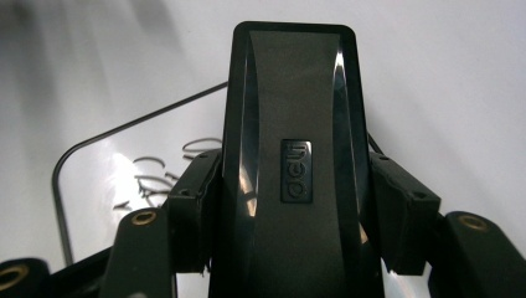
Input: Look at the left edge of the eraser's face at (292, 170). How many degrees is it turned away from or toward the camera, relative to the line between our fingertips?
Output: 0 degrees
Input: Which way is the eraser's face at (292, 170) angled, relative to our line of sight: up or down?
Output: up
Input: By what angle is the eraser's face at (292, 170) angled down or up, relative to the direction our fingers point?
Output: 32 degrees up
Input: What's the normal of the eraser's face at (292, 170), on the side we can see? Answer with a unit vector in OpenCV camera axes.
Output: x=0.01, y=-0.25, z=-0.97
